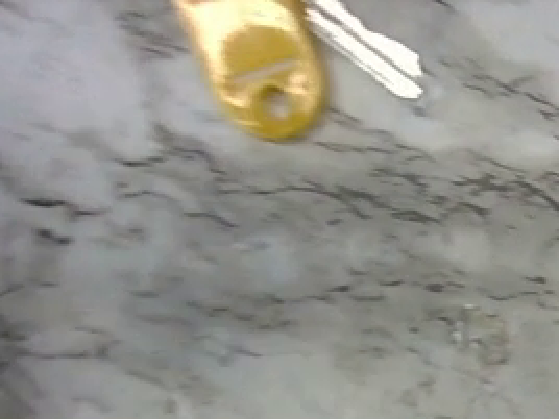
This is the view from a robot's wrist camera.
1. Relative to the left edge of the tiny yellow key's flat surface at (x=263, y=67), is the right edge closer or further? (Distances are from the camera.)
closer
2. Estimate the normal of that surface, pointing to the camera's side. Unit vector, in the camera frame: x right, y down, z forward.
(-0.43, 0.12, -0.89)
